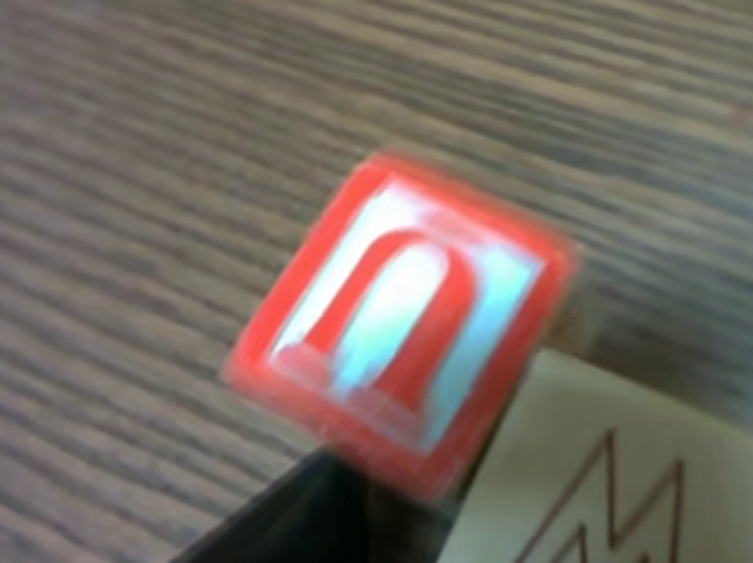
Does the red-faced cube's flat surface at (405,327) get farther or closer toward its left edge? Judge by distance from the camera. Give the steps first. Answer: Normal (right, down, forward): x=-0.36, y=-0.24, z=-0.90
Result: Farther.
